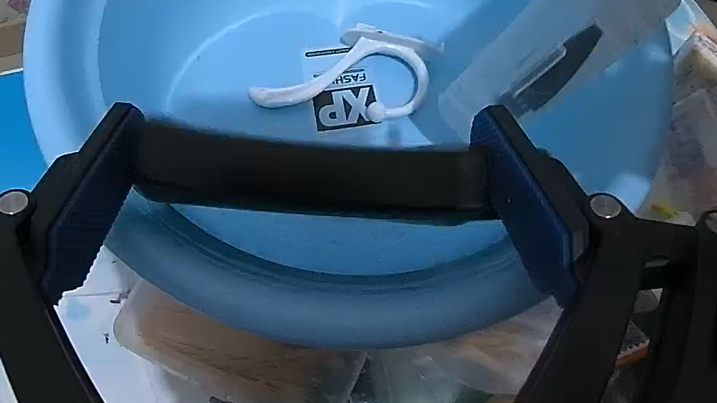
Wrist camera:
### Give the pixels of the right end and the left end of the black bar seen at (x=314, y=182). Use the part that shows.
(x=500, y=187) and (x=131, y=155)

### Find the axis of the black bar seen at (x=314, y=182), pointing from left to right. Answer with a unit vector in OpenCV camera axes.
(0.99, 0.07, 0.13)

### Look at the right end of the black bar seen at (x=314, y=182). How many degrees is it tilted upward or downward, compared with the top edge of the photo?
downward by 5°

